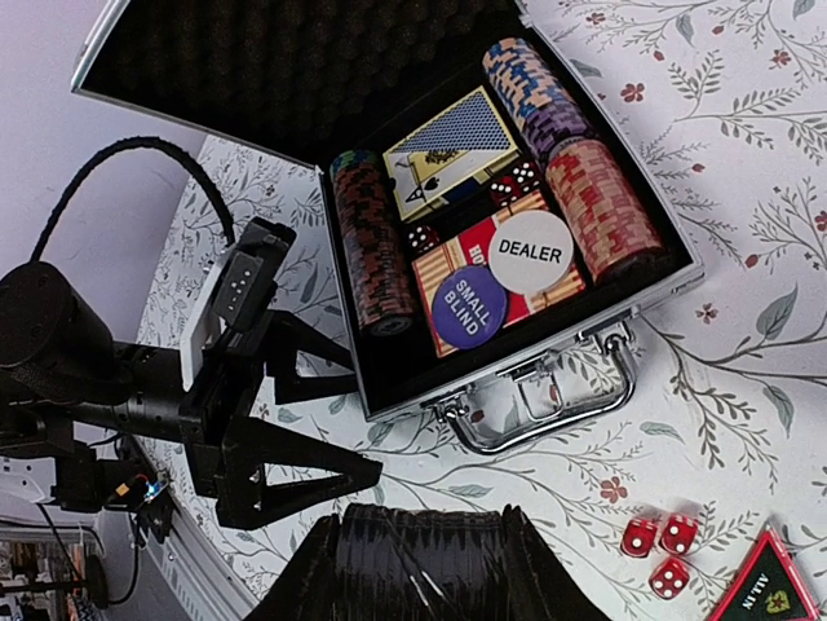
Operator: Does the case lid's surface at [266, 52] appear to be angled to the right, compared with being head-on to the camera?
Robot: yes
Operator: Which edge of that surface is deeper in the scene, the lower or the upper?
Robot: lower
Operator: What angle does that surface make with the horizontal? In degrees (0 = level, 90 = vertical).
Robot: 81°
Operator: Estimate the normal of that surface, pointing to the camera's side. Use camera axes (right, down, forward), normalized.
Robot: x=0.41, y=0.85, z=-0.32
